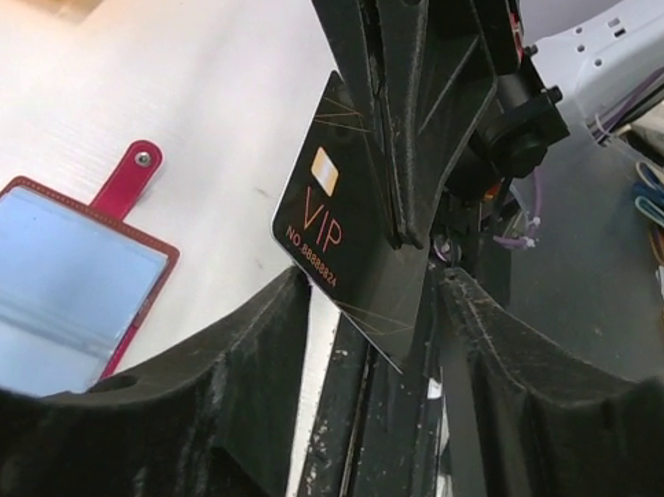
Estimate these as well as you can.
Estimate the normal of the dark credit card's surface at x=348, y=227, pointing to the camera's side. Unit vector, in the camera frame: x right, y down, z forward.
(0.85, -0.04, -0.53)
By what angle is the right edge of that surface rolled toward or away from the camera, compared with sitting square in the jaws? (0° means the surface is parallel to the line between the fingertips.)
65° away.
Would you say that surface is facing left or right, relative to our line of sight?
Right.
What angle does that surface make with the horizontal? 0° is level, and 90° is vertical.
36°.
